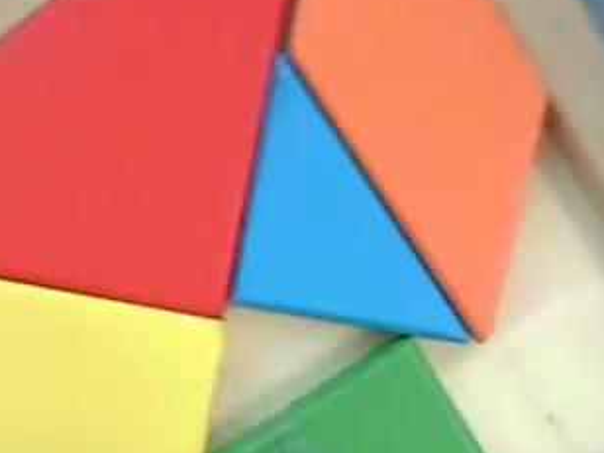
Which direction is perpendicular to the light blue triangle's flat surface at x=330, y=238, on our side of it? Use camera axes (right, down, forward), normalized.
[-0.02, -0.01, -1.00]
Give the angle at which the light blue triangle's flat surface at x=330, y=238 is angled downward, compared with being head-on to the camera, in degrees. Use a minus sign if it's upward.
0
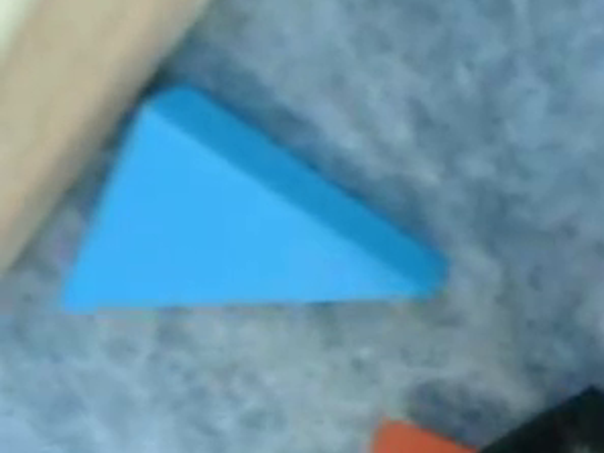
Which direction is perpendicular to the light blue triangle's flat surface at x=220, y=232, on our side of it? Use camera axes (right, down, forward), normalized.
[-0.43, 0.51, -0.75]
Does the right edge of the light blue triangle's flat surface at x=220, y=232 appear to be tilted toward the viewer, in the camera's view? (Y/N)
Y
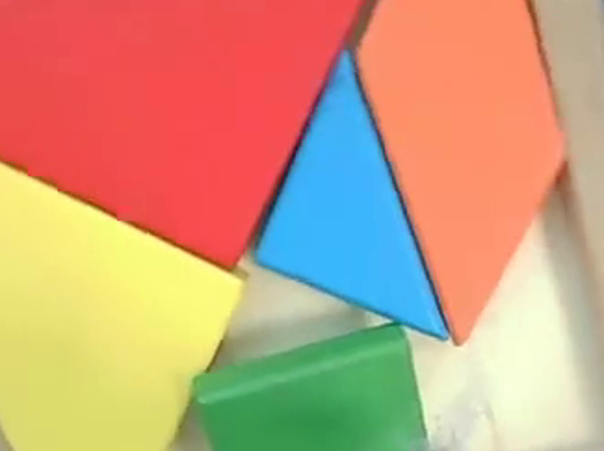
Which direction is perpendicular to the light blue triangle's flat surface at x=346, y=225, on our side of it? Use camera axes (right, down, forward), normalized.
[-0.03, 0.20, -0.98]
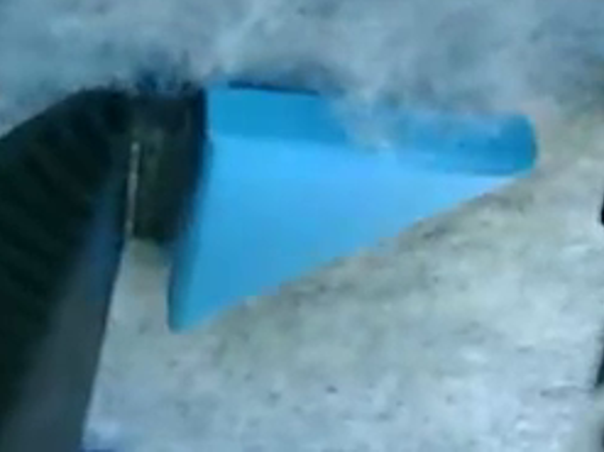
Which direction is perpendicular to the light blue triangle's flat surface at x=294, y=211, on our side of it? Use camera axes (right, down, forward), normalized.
[0.13, 0.80, -0.59]
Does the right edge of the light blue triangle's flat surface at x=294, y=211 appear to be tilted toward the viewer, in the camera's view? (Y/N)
N
